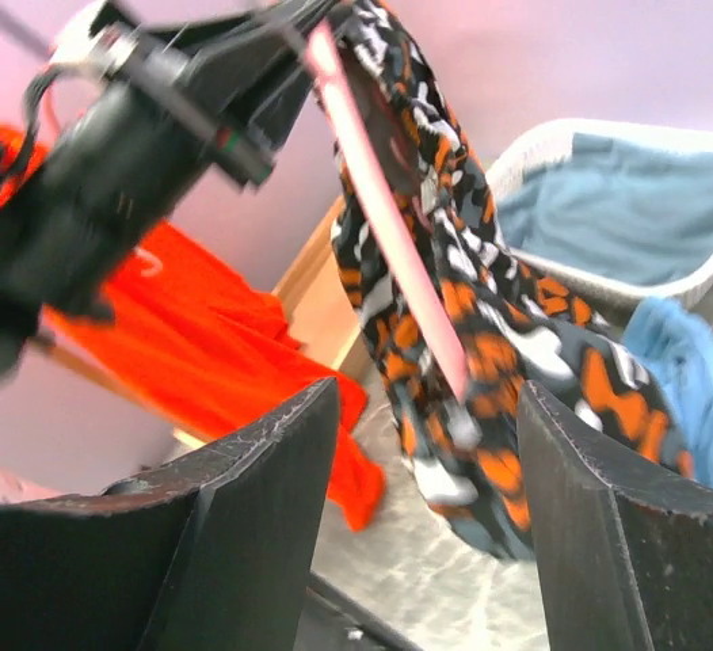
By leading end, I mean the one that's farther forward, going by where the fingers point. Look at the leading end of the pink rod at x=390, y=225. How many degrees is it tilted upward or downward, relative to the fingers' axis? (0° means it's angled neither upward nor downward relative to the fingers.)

Up by 30°

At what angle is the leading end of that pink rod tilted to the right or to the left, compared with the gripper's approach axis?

Left by 27°

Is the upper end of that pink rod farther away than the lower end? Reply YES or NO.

YES

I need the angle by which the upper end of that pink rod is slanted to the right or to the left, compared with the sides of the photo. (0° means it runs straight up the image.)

Left by 24°

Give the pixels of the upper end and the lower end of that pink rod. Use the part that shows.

x=304, y=28 and x=465, y=397

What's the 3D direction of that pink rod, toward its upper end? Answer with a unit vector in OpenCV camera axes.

[-0.37, -0.90, 0.22]

